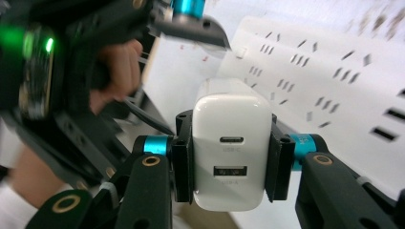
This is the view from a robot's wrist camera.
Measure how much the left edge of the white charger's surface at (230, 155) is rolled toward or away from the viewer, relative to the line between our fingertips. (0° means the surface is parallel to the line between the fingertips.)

3 degrees away

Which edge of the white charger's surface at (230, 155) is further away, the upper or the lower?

lower

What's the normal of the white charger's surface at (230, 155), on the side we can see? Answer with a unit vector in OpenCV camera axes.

(-0.04, 0.27, -0.96)

